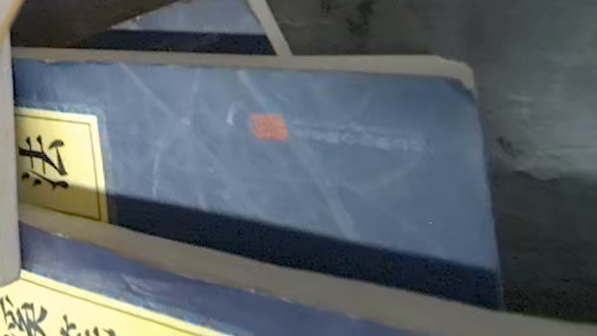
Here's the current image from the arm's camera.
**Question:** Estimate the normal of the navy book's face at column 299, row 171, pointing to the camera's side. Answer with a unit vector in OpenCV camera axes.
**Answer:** (-0.10, 0.29, -0.95)

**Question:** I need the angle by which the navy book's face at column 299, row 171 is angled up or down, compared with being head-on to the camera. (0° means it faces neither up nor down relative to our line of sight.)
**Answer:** down by 17 degrees

